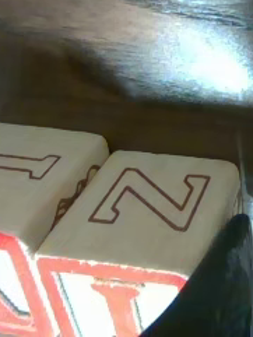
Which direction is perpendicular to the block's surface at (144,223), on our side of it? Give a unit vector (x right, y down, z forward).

(-0.18, -0.77, -0.61)

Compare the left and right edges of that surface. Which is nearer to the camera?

The right edge

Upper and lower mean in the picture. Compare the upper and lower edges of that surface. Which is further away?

The upper edge

